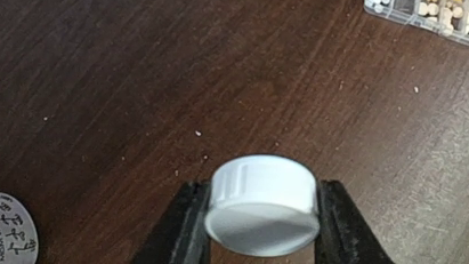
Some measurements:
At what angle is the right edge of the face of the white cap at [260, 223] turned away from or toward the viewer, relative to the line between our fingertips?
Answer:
4° toward
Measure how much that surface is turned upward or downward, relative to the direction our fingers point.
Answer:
1° down
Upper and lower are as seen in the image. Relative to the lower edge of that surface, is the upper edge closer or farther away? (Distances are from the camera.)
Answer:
closer
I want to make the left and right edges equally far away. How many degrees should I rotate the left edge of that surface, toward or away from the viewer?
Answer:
turn it 7° toward the viewer
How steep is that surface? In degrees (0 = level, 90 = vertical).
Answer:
50°
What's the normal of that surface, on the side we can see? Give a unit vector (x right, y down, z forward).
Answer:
[-0.12, 0.69, -0.71]
